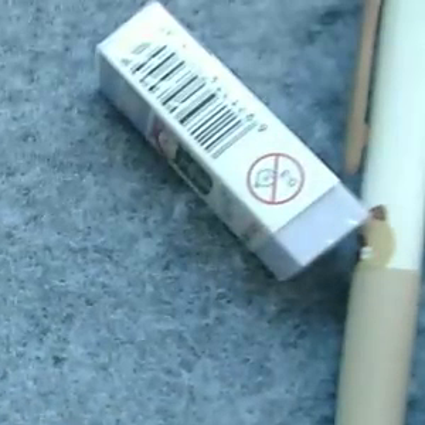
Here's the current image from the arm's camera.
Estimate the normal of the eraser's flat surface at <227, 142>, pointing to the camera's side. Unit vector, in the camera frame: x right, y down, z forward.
(0.16, -0.23, -0.96)
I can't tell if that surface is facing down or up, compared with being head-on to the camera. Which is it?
up
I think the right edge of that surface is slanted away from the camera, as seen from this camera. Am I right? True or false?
true
